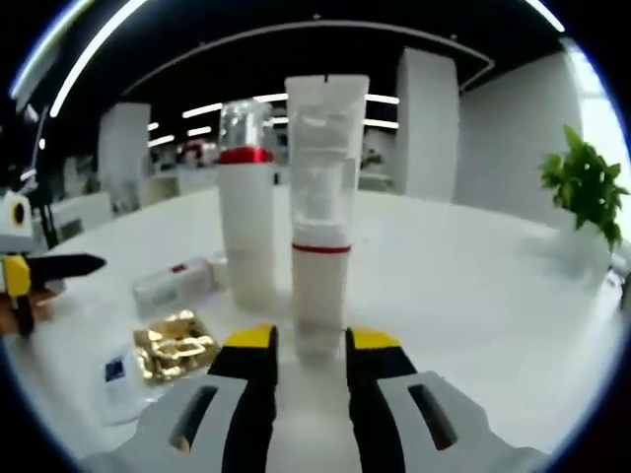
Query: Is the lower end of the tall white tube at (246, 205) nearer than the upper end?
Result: No
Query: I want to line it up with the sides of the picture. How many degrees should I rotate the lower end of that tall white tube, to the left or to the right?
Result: Turn it 4 degrees to the left
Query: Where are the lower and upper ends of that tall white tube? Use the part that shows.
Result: (258, 310) and (245, 100)
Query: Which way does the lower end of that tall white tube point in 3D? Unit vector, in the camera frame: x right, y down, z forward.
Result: (0.00, 0.95, 0.30)
